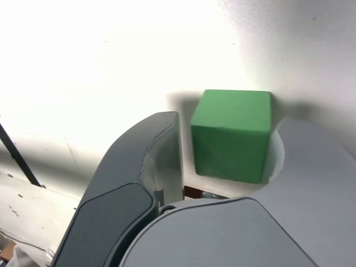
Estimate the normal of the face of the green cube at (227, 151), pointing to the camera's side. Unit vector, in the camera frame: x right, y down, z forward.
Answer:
(-0.34, 0.49, -0.80)
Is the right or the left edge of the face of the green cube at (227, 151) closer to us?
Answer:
right
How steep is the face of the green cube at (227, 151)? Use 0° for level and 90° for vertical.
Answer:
9 degrees
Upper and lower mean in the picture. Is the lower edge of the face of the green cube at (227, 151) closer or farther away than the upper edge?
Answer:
farther away
